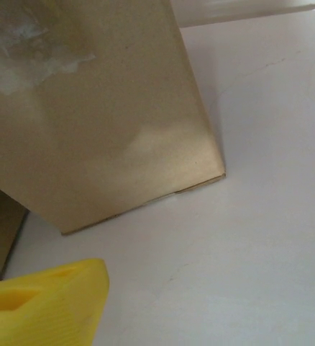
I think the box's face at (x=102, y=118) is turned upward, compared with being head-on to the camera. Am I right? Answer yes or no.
No.
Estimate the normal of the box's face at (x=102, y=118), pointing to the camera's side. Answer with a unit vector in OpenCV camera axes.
[0.14, 0.70, -0.70]
